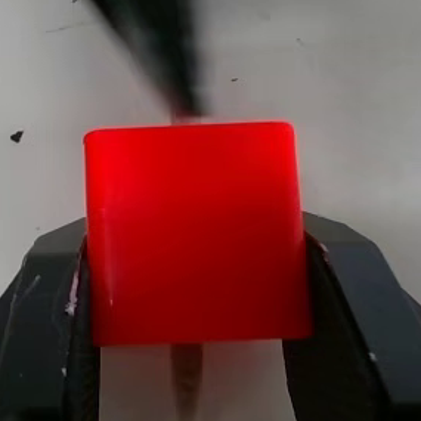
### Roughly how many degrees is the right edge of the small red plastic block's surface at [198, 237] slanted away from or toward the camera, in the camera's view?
4° away

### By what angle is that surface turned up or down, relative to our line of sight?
8° up

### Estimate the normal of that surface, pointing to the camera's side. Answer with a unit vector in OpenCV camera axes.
(0.08, -0.18, -0.98)

